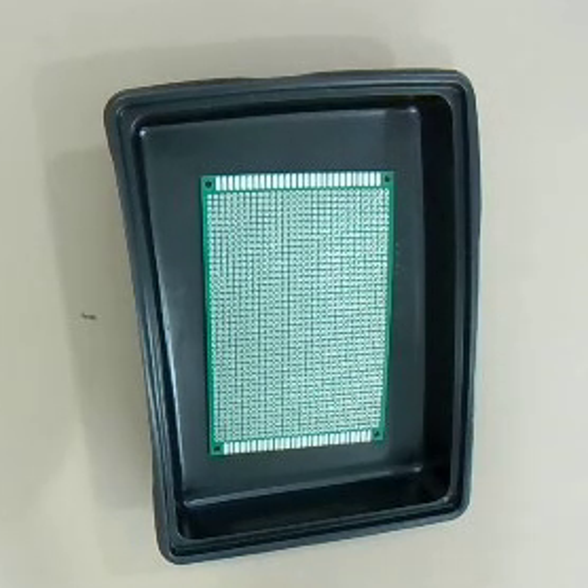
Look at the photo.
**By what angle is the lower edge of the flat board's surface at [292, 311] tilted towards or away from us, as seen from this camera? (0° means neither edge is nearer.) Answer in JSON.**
{"direction": "away", "degrees": 16}

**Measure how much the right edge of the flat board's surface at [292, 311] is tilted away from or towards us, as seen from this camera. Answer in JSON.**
{"direction": "away", "degrees": 15}

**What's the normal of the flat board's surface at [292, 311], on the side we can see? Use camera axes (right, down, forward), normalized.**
x=0.25, y=0.24, z=-0.94

